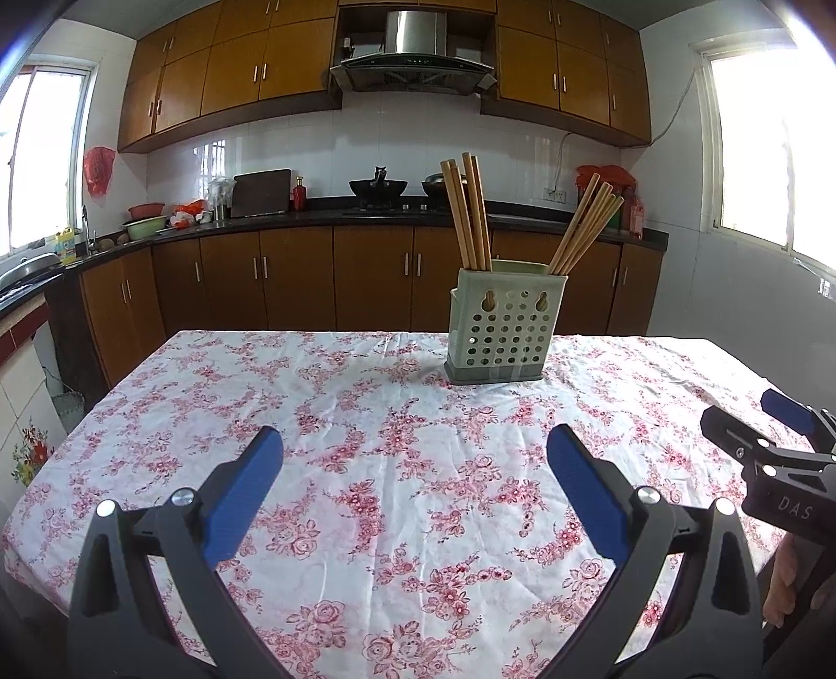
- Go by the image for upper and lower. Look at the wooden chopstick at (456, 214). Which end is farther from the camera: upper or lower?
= The lower end.
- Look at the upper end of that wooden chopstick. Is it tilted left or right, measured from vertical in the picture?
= Left.
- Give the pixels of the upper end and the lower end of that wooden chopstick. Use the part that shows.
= (444, 160) and (467, 269)
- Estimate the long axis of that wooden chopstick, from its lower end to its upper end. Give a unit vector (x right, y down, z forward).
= [-0.24, -0.63, -0.74]
